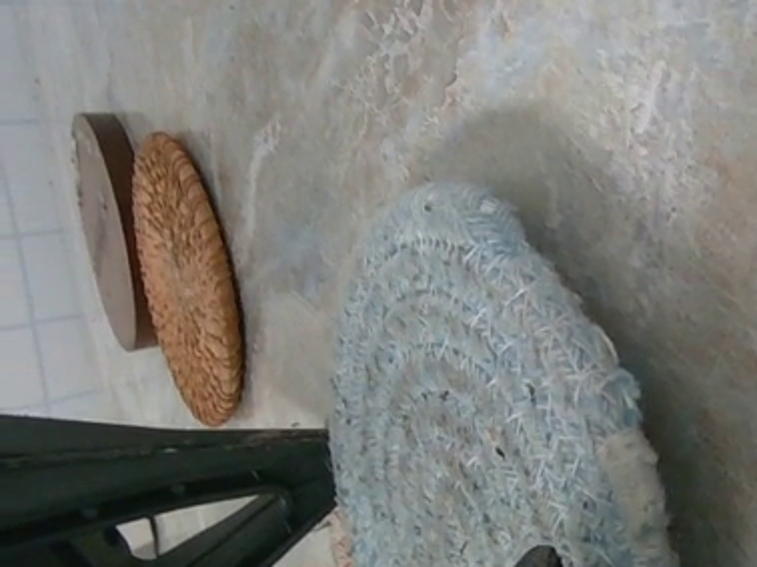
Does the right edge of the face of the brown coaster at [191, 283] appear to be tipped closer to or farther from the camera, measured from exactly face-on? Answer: Closer to the camera.
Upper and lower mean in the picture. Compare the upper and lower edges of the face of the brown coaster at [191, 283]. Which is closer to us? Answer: The upper edge.
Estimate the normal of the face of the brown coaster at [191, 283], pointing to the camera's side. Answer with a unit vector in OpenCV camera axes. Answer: (-0.90, 0.17, -0.41)
